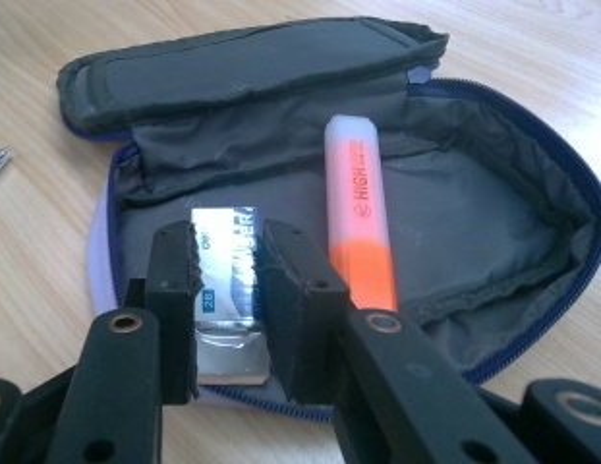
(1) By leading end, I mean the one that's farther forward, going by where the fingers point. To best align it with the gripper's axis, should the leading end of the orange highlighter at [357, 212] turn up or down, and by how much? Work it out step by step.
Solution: Ends: upper [346, 114]; lower [368, 311]
Axis, lower to upper (right, down, forward): x=-0.01, y=-0.83, z=0.56
Fingers: x=-0.24, y=-0.31, z=0.92
Result: turn it down by 39 degrees
